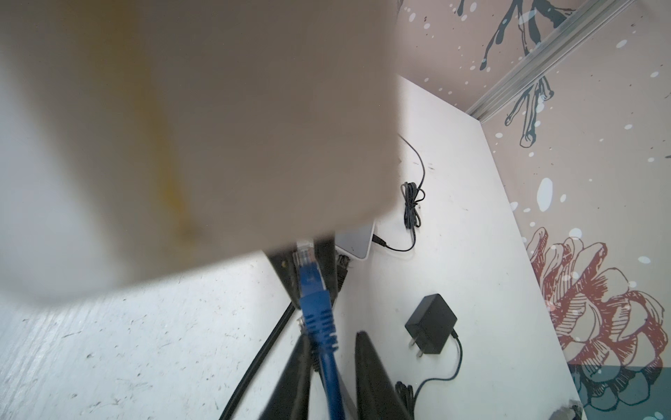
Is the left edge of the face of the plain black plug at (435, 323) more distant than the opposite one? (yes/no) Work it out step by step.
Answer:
Normal (right, down, forward): (0.43, -0.45, -0.79)
Result: No
